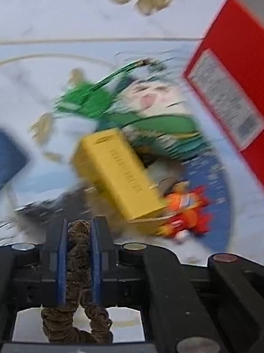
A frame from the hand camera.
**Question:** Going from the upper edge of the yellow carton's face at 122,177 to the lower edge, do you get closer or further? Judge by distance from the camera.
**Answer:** closer

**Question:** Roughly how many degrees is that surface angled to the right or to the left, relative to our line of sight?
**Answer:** to the right by 23°

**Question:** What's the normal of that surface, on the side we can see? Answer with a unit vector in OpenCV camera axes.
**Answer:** x=0.35, y=-0.55, z=-0.76

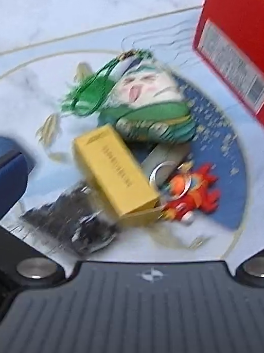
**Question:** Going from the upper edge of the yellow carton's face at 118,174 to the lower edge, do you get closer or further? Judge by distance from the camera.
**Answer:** closer

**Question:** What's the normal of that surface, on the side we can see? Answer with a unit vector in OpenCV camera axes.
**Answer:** x=0.09, y=-0.47, z=-0.88

